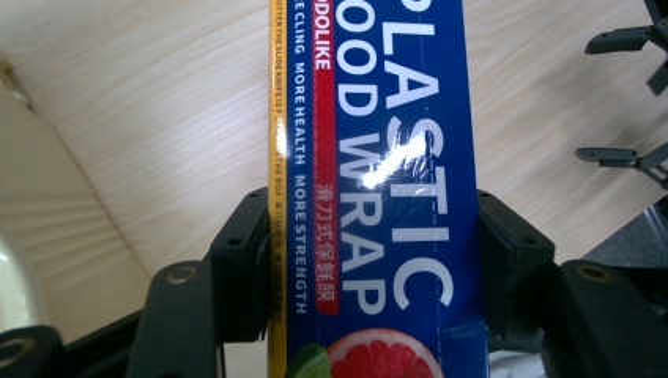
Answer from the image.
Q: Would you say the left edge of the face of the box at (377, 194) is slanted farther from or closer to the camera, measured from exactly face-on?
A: closer
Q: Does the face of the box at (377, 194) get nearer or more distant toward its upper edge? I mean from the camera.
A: more distant
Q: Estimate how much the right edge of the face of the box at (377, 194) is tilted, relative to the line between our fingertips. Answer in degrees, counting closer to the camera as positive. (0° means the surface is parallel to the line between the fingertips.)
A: -4
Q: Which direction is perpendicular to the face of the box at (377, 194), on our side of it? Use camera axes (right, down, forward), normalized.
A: x=0.07, y=-0.18, z=-0.98
